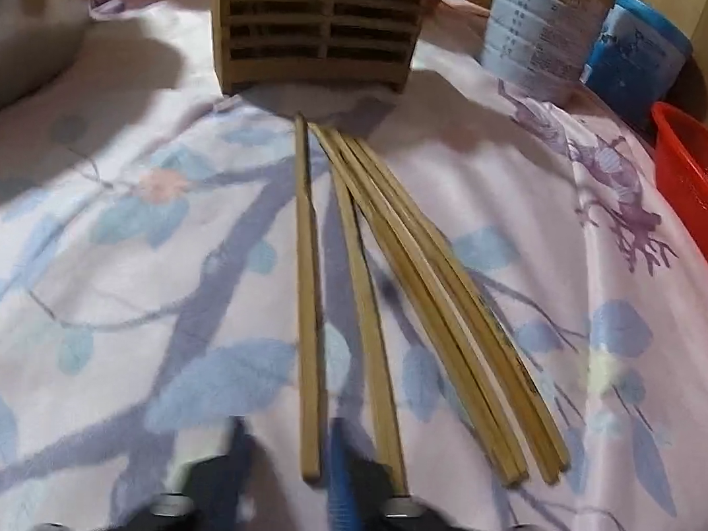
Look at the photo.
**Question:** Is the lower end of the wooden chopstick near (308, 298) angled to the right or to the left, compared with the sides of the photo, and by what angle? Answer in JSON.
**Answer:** {"direction": "right", "degrees": 2}

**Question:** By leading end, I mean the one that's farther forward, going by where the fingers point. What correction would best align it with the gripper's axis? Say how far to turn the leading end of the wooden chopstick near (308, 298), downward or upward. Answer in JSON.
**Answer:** {"turn": "down", "degrees": 44}

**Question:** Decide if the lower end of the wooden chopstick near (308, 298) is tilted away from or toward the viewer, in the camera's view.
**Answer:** Toward

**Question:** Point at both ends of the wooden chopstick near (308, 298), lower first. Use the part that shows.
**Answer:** (313, 483) and (300, 113)

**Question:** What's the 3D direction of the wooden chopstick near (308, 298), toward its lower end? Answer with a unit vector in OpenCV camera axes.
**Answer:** (0.09, 0.77, -0.63)

